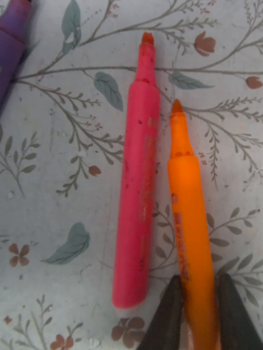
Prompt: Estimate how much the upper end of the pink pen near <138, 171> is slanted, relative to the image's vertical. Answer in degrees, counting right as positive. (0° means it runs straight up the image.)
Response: 4

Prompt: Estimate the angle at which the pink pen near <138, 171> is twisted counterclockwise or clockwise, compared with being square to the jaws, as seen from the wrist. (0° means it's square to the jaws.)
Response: Clockwise by 5 deg

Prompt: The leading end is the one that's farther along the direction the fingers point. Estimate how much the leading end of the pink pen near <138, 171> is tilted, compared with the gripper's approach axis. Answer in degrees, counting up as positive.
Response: 60

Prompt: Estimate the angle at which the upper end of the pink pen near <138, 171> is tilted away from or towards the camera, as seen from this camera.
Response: Away from the camera by 3 deg

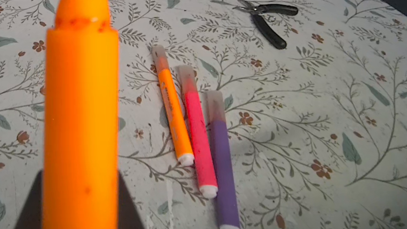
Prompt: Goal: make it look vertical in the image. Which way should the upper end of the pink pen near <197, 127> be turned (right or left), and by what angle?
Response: Turn it right by 11 deg

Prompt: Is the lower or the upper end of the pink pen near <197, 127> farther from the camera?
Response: The upper end

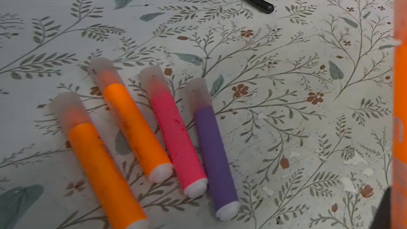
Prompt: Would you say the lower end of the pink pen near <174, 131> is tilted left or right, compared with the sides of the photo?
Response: Right

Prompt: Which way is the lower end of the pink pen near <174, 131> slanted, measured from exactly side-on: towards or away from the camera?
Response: Towards the camera

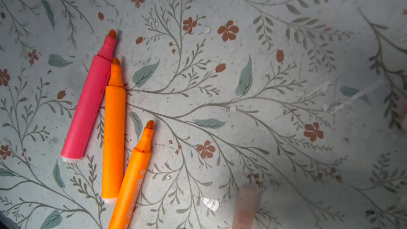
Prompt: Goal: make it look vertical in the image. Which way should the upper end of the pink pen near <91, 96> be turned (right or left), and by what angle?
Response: Turn it left by 19 deg

